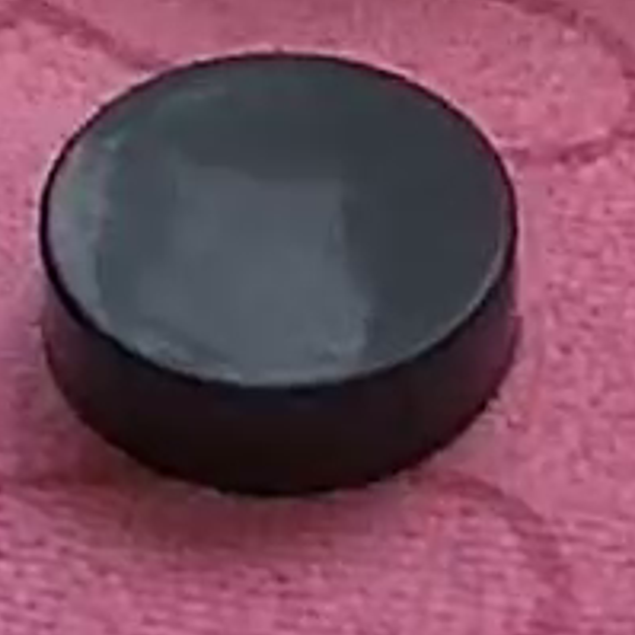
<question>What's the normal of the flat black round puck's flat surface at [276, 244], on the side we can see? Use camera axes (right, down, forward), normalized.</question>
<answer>[-0.01, -0.65, -0.76]</answer>
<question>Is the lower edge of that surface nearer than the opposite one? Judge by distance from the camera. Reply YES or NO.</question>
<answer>YES</answer>
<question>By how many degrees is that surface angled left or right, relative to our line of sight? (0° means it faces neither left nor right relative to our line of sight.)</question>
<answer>2° left</answer>
